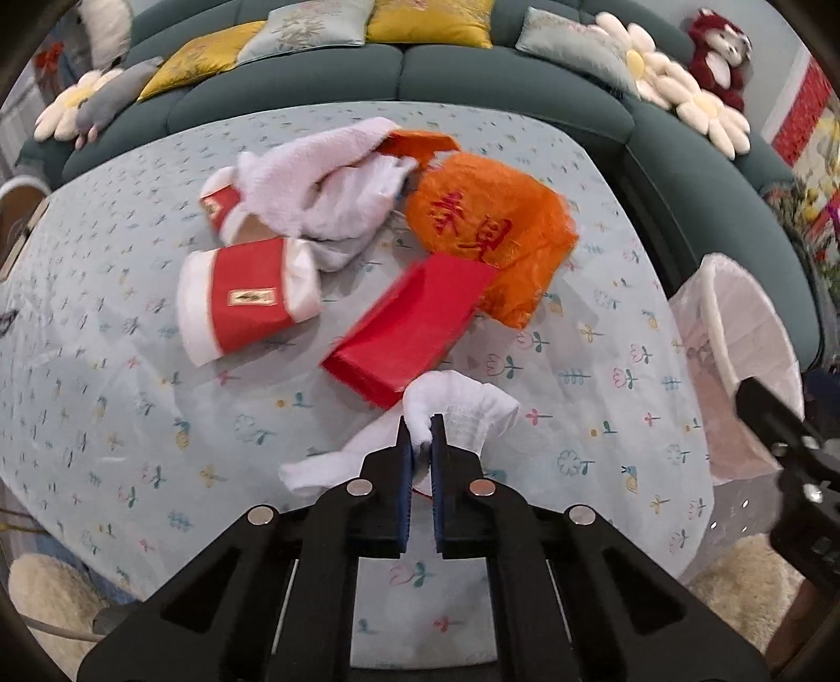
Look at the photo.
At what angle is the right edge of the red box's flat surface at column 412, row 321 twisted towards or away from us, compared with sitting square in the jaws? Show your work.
Normal (right, down, forward): [-0.15, -0.54, -0.83]
Line between the fingertips: [1.00, 0.01, 0.01]
Result: 9° towards us.
